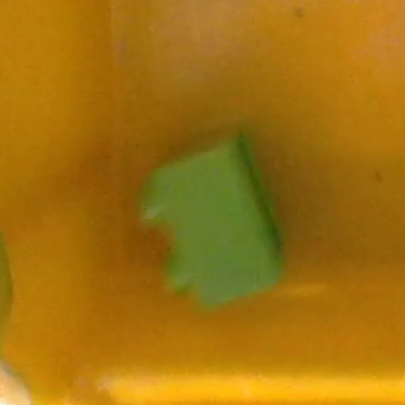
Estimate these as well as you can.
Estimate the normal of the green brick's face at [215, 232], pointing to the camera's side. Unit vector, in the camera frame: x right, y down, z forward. [-0.14, 0.23, -0.96]
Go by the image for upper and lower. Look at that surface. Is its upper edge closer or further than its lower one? closer
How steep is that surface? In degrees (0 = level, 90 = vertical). 1°
